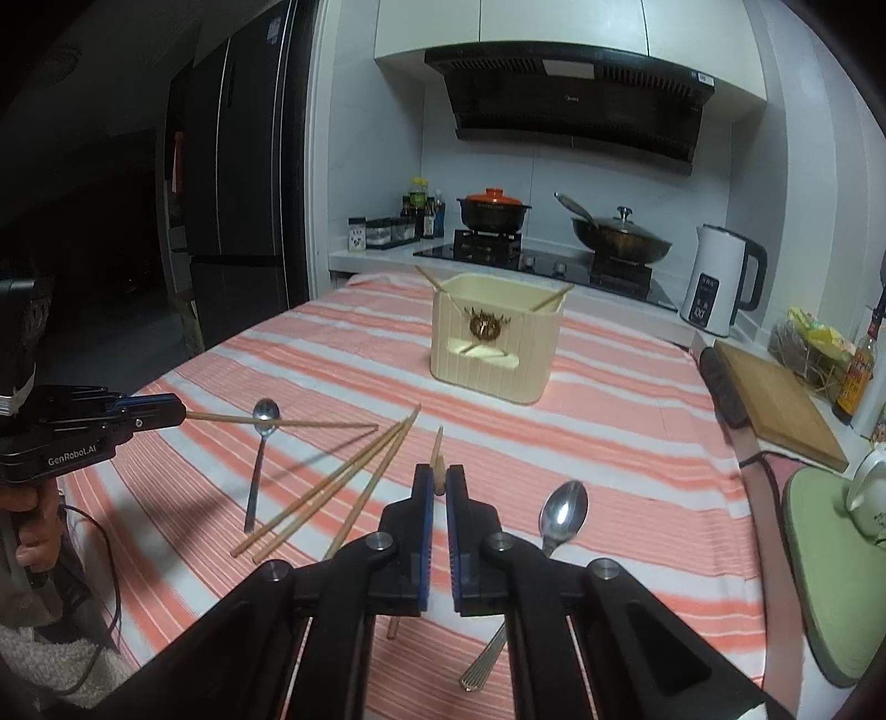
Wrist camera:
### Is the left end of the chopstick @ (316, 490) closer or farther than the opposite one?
closer

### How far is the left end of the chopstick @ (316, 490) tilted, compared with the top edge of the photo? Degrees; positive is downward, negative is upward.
37

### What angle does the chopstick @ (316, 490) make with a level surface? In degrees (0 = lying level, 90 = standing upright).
0°

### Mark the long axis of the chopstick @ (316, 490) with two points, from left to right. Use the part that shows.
(230, 554) and (403, 424)

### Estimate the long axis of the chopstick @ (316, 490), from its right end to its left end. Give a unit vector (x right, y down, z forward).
[-0.57, 0.37, -0.74]

